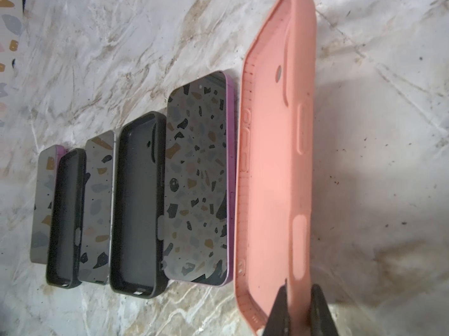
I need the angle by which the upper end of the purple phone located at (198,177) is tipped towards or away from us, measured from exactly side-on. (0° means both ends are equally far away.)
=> away by 5°
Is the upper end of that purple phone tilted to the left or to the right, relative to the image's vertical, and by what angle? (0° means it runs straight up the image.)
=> right by 3°
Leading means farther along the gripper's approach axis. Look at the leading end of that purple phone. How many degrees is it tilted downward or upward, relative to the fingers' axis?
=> up by 58°
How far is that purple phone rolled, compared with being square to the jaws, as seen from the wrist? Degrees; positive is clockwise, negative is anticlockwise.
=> 1
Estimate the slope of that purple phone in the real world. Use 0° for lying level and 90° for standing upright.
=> 1°
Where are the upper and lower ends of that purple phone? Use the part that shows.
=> (204,67) and (192,290)
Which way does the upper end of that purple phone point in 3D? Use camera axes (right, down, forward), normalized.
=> x=0.05, y=-0.99, z=0.11
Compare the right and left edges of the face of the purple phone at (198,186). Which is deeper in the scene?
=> left
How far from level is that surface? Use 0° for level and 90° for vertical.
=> 1°
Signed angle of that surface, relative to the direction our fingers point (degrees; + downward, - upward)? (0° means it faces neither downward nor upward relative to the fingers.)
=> -33
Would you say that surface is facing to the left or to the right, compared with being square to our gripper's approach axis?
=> left
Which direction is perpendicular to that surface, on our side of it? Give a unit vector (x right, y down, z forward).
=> x=-0.72, y=-0.11, z=-0.69
